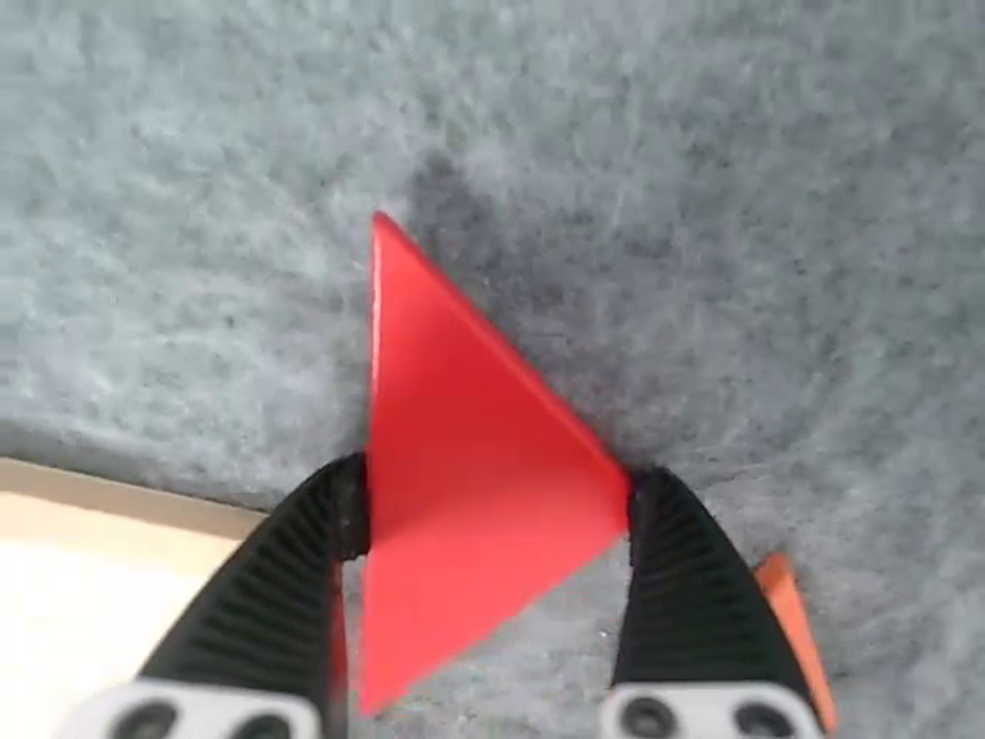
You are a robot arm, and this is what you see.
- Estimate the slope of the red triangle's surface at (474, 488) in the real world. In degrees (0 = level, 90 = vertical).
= 5 deg
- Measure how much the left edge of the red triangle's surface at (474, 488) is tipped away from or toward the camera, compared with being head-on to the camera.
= 1 deg toward the camera
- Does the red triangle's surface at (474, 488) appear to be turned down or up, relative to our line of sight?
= down
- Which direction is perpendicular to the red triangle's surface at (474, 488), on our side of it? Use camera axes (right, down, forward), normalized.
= x=0.03, y=0.43, z=-0.90
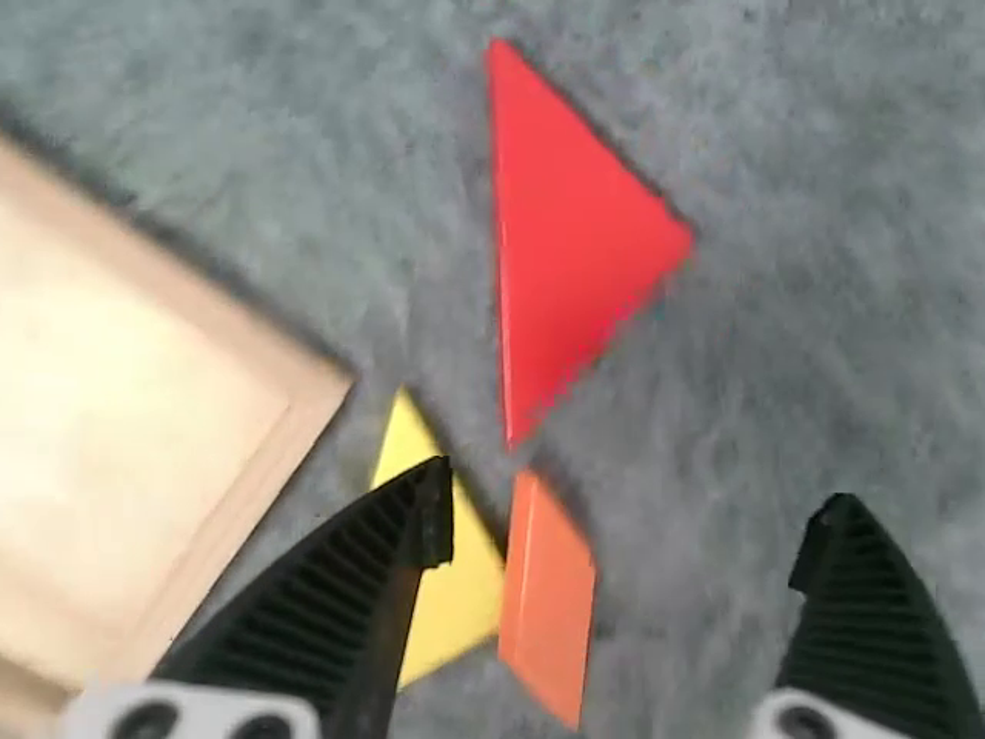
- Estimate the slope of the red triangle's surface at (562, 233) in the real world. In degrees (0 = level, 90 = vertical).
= 3 deg
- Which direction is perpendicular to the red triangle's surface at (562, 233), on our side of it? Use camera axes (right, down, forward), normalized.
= x=0.09, y=0.11, z=-0.99
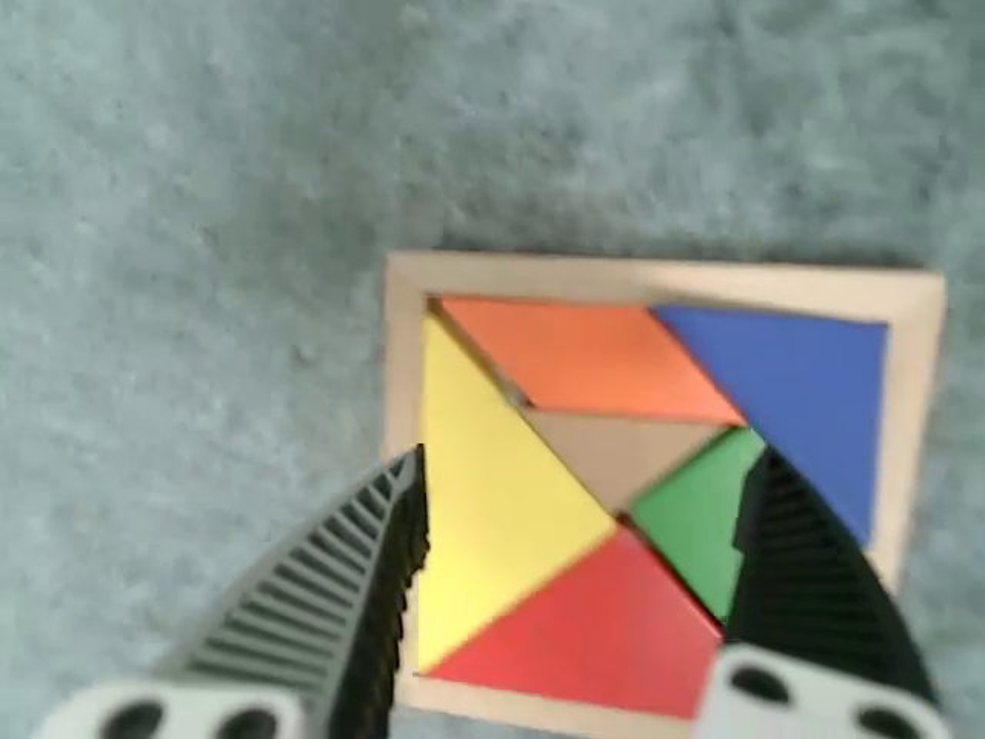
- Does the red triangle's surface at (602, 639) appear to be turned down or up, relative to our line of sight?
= down
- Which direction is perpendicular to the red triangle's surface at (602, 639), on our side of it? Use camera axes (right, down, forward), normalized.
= x=-0.20, y=0.19, z=-0.96
